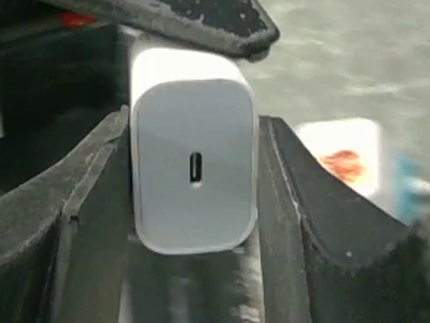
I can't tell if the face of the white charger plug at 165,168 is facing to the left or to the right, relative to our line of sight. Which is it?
Right.
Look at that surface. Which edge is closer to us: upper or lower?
Upper.
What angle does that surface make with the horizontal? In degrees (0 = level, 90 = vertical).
62 degrees.
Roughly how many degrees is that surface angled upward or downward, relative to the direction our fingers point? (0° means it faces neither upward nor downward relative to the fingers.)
Up by 34 degrees.
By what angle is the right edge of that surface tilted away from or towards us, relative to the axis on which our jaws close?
Away by 13 degrees.
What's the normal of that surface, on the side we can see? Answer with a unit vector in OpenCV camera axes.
x=0.21, y=0.43, z=-0.88
